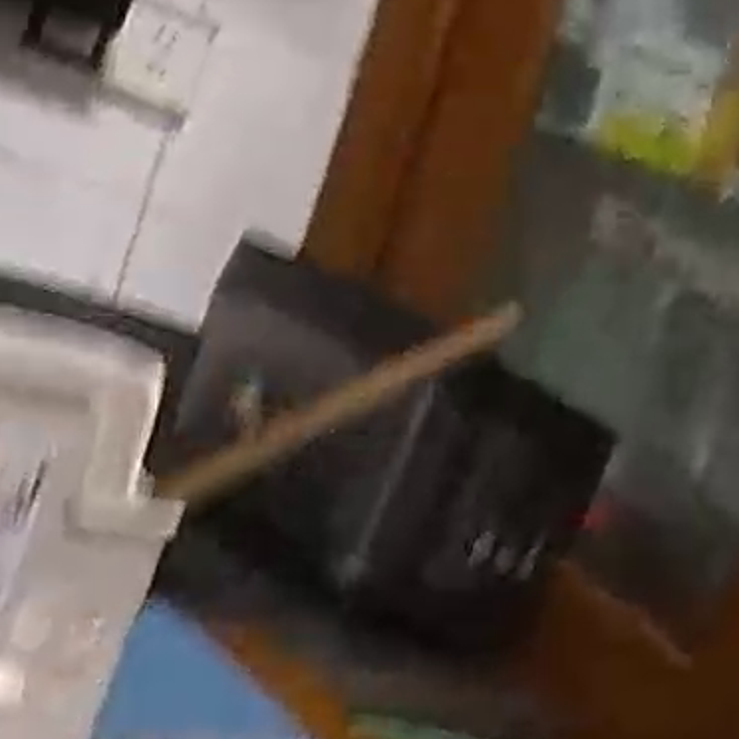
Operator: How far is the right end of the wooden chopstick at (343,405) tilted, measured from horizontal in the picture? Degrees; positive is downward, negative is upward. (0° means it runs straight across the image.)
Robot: -28
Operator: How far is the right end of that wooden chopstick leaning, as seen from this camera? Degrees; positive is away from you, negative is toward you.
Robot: 5
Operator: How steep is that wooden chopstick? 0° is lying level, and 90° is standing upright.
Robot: 53 degrees
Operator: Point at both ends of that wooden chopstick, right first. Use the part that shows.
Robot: (524,314) and (161,505)
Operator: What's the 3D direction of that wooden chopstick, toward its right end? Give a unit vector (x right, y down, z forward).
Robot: x=0.86, y=-0.50, z=0.12
